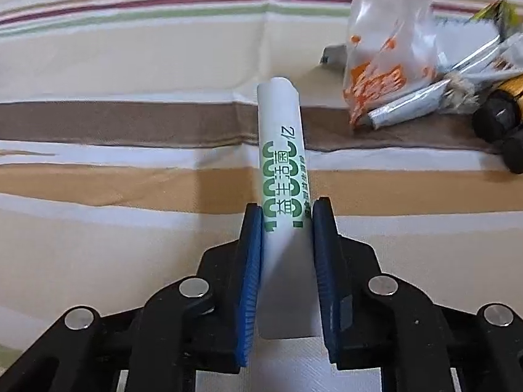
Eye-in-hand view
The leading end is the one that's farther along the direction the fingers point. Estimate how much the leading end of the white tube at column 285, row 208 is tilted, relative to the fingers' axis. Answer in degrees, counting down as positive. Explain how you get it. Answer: Ends: upper column 277, row 77; lower column 293, row 338
Axis, lower to upper (right, down, forward): x=-0.03, y=-0.92, z=0.39
Fingers: x=0.05, y=-0.45, z=0.89
Result: -41
